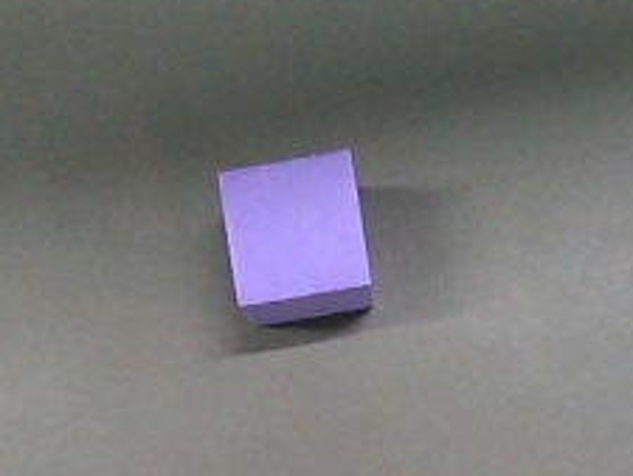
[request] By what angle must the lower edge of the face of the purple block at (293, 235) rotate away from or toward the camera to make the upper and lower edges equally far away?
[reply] Turn it 12 degrees away from the camera
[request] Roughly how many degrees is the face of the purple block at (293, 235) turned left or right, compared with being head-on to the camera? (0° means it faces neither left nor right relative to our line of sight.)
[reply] 5 degrees left
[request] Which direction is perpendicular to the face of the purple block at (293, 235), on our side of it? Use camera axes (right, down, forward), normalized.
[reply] (-0.07, -0.21, -0.97)
